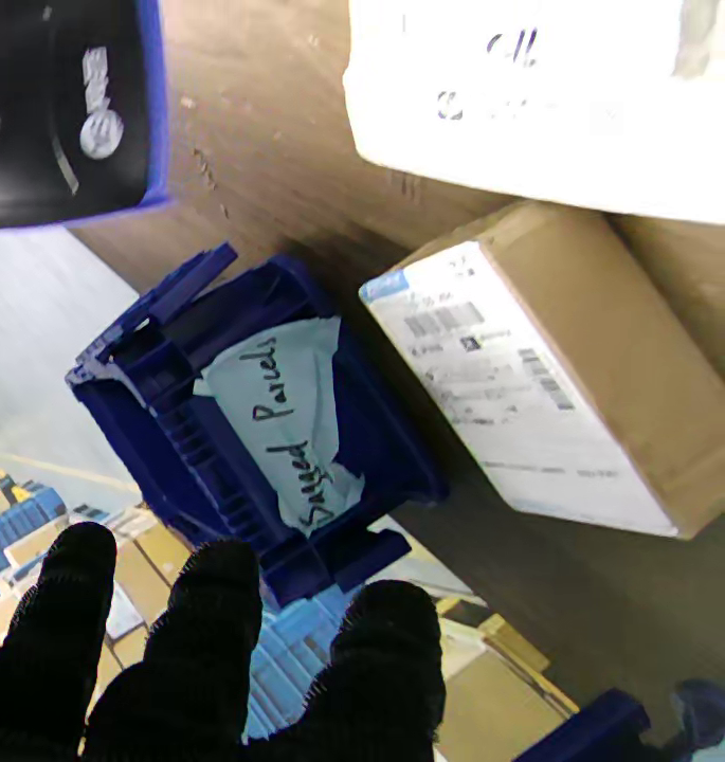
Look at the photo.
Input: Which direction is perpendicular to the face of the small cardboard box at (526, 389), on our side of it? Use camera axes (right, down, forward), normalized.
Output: x=-0.68, y=0.53, z=-0.50
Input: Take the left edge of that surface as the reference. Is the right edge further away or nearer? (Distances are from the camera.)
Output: Nearer
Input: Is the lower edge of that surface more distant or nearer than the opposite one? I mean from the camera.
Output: More distant
